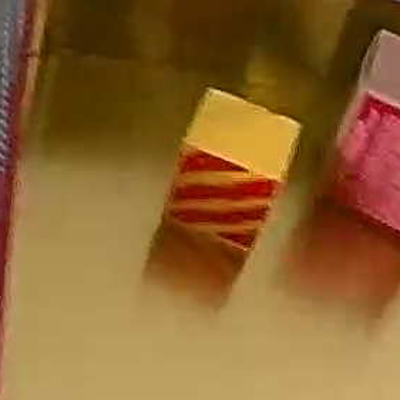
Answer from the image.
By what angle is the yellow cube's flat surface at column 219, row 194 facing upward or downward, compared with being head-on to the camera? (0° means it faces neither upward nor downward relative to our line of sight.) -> Down by 45°
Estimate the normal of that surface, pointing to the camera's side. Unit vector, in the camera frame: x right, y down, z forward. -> [-0.24, 0.70, -0.68]
